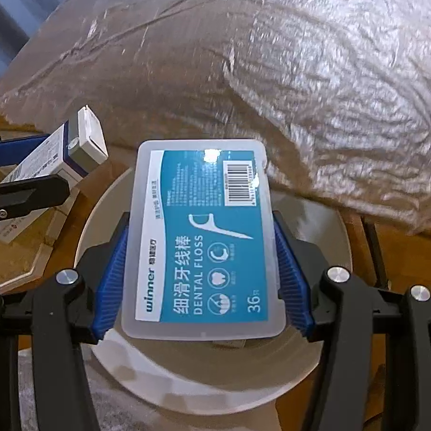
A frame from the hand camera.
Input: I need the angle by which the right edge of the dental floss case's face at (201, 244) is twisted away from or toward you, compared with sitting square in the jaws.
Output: Away from me by 1 degree.
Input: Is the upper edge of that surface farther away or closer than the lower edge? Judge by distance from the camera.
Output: Farther away.
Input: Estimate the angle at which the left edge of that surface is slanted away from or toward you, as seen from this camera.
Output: Toward me by 1 degree.
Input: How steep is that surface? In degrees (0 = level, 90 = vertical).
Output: 20 degrees.
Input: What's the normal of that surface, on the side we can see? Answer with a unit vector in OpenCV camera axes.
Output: (0.06, -0.36, -0.93)
